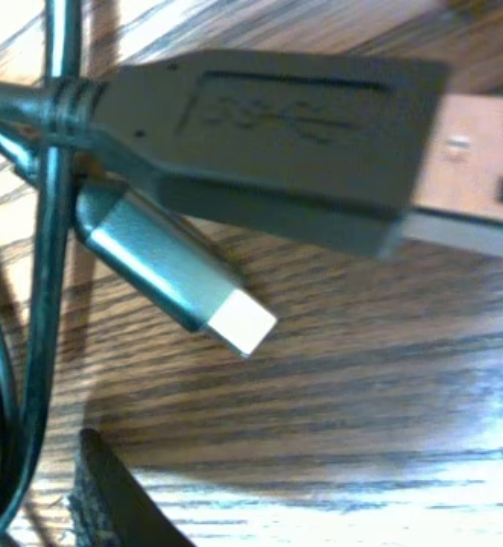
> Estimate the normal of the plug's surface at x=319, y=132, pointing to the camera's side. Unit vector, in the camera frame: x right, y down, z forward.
x=0.01, y=-0.30, z=-0.96
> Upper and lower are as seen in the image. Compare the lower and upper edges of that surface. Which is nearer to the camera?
the lower edge
